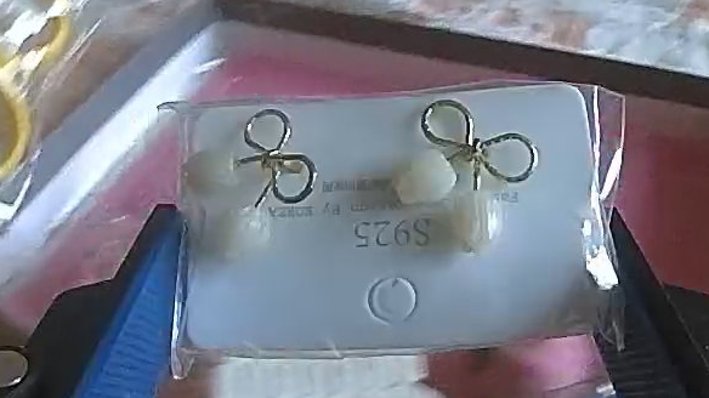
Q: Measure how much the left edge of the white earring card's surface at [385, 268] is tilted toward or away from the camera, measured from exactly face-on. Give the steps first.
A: Normal (right, down, forward): (-0.14, -0.10, -0.99)
Result: away by 5°
